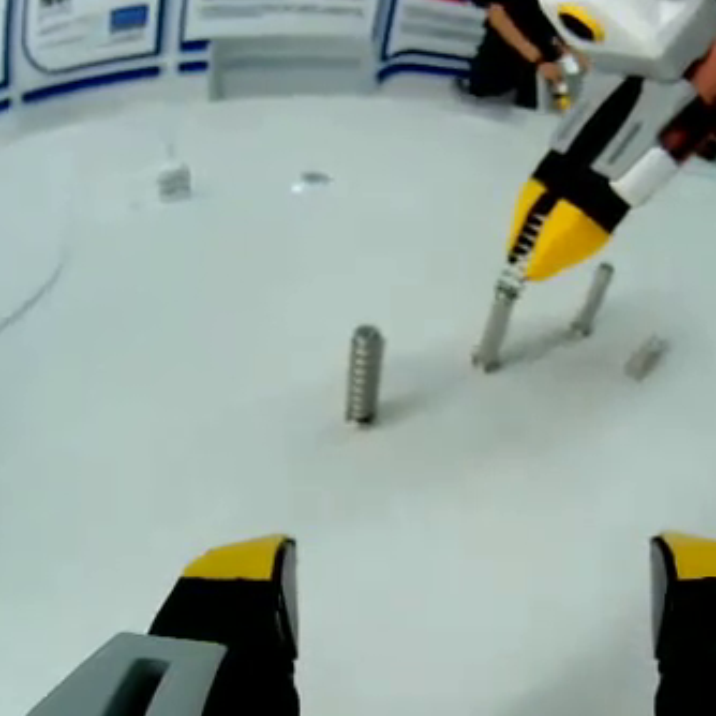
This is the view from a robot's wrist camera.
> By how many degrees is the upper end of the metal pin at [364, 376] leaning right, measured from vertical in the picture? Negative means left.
5
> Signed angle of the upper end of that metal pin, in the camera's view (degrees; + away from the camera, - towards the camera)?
-43
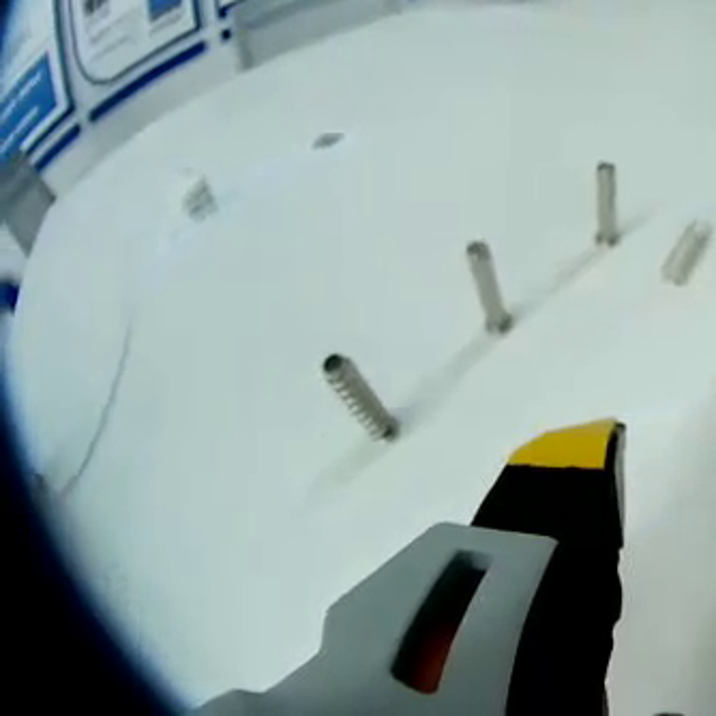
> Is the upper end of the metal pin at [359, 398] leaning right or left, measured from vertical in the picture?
Left.
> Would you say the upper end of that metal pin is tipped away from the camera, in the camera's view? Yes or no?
No.
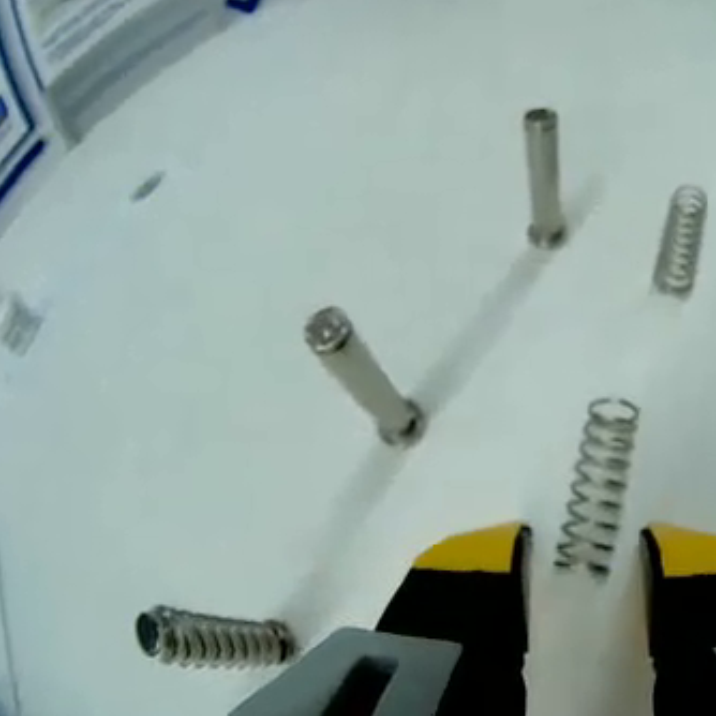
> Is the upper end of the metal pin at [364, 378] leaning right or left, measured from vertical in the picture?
Left.
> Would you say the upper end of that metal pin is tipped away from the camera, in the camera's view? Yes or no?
No.
